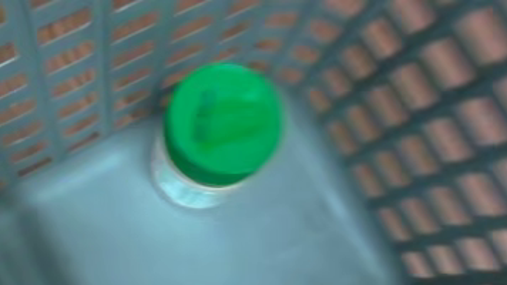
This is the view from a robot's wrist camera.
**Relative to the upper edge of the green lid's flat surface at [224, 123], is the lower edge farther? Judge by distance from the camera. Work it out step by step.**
Normal (right, down, forward): (0.25, -0.31, -0.92)
Result: no

